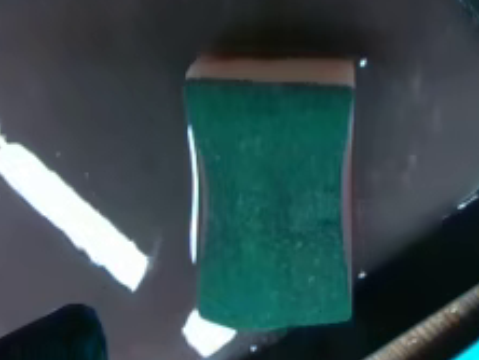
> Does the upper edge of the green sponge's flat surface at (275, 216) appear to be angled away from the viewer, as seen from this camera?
nope
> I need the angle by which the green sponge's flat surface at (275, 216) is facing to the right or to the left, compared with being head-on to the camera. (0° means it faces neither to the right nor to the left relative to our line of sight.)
left by 6 degrees
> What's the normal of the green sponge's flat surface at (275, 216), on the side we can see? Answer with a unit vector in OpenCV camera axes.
(-0.14, 0.40, -0.90)
